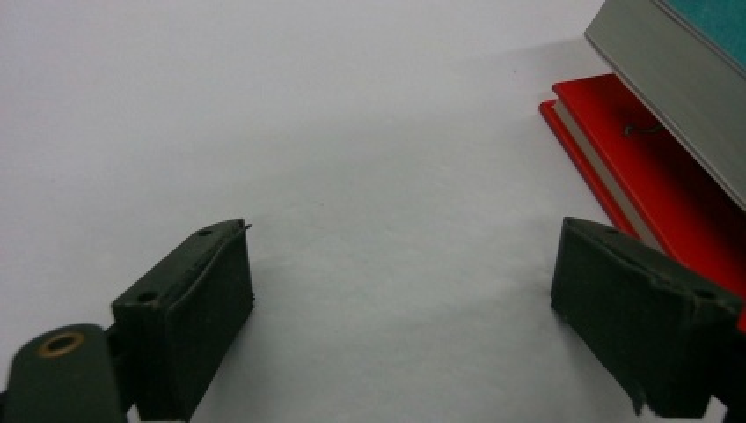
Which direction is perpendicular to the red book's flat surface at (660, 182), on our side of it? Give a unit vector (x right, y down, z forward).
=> [0.00, -0.49, -0.87]
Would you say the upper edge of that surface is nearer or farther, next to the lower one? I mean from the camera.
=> farther
